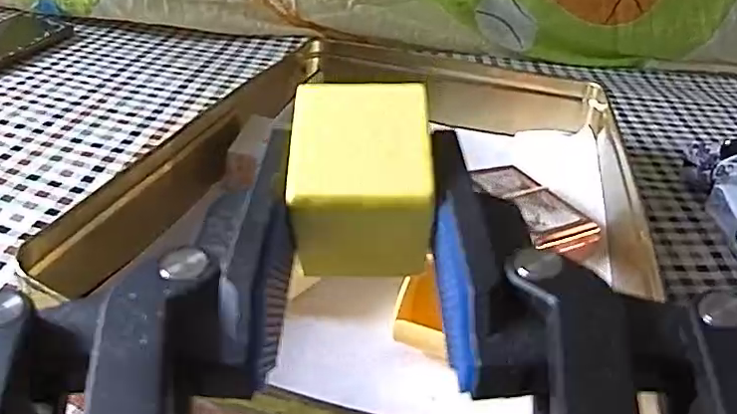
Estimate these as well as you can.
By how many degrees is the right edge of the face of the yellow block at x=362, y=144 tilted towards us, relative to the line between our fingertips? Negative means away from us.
2

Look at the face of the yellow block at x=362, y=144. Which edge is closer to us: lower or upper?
Lower

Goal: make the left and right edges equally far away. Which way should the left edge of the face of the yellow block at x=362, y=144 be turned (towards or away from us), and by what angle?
Turn it towards us by 1 deg

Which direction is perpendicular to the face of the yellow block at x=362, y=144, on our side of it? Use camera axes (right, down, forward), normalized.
x=-0.01, y=-0.52, z=-0.85

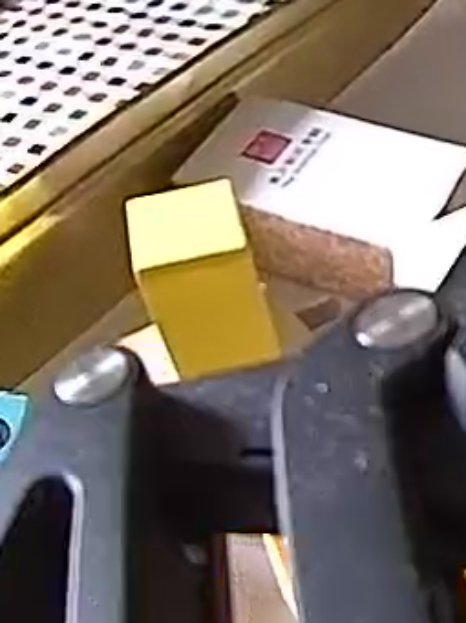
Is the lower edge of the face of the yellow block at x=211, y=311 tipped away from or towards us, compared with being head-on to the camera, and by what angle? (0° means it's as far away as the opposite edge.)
Away by 32 deg

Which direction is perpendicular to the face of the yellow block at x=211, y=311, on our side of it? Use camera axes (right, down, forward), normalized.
x=0.12, y=0.52, z=-0.84

